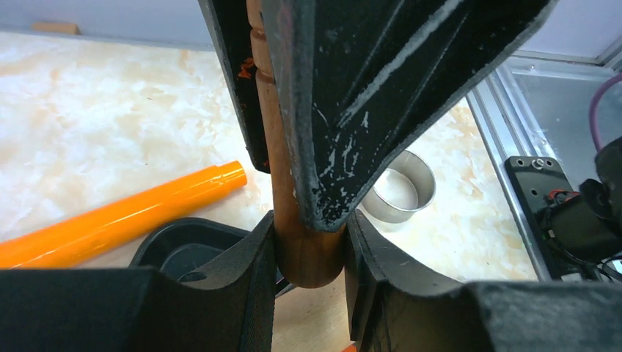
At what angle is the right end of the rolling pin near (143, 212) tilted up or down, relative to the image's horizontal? Up by 22°
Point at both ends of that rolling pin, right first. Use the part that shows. (243, 171) and (2, 270)
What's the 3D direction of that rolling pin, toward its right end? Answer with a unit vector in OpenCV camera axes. [0.81, -0.38, 0.44]
